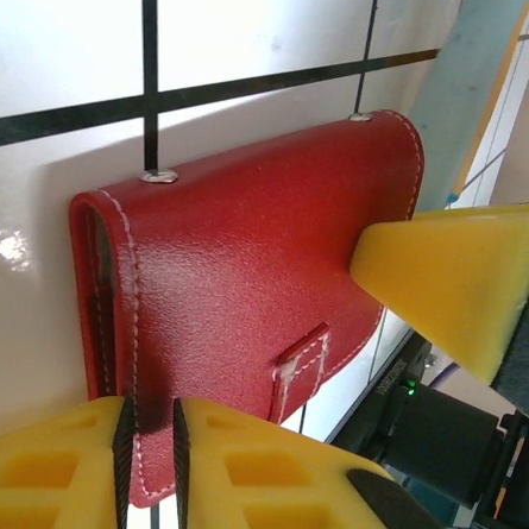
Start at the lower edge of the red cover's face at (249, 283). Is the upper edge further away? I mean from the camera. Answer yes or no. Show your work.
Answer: Normal (right, down, forward): [0.78, 0.30, -0.54]
Result: no
